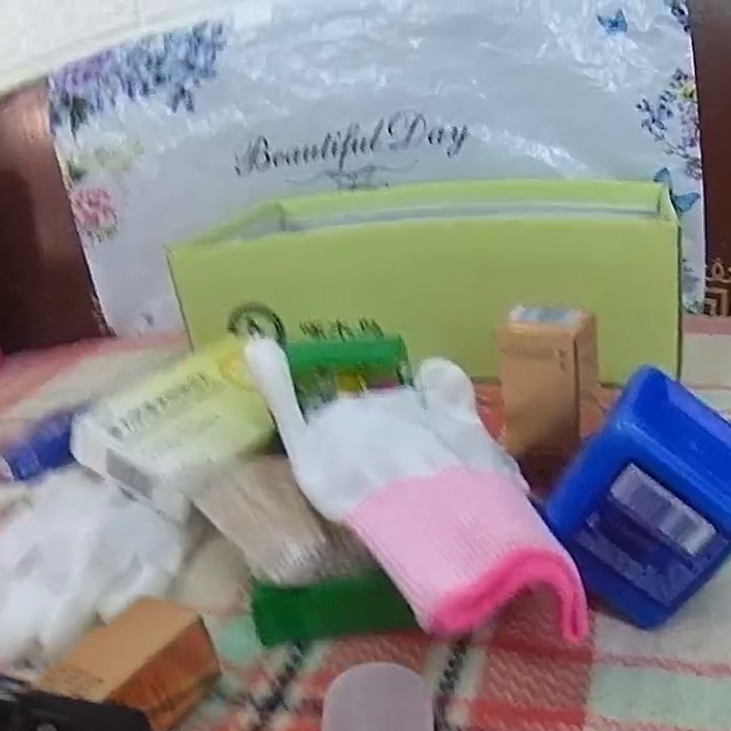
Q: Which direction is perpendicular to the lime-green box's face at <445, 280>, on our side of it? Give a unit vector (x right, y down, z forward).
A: x=-0.30, y=0.42, z=-0.85
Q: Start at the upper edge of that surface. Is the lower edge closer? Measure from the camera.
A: no
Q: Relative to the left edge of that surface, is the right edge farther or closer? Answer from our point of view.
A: closer
